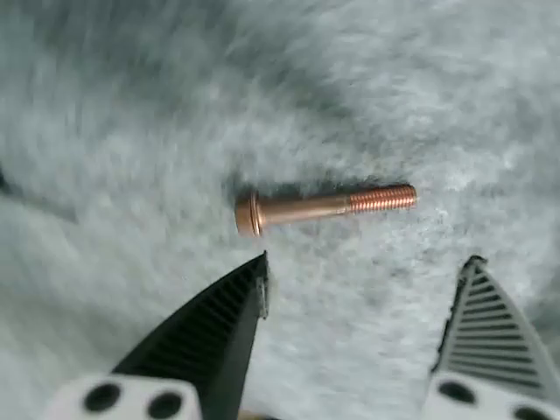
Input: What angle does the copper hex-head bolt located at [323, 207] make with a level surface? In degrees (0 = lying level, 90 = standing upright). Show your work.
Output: Ends: left [235, 217]; right [416, 195]
Axis, right to left (right, down, forward): [-0.99, 0.12, 0.07]
Up: [-0.06, 0.42, -0.90]
Result: 3 degrees
